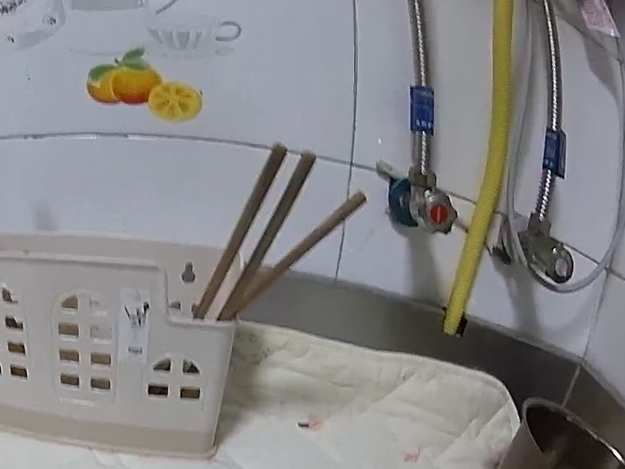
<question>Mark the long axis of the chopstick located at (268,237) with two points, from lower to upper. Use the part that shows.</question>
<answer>(222,321) and (311,153)</answer>
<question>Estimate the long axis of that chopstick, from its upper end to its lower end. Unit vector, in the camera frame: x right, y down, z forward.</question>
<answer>[-0.47, 0.74, 0.48]</answer>
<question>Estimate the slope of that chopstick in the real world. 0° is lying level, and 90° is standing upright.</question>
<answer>61°</answer>
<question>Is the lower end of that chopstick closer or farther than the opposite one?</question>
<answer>farther</answer>
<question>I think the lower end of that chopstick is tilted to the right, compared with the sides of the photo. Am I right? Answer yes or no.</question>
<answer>no</answer>
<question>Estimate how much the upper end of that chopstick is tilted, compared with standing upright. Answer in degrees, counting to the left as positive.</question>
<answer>-19</answer>
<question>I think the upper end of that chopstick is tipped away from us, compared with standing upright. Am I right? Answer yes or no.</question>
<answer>no</answer>
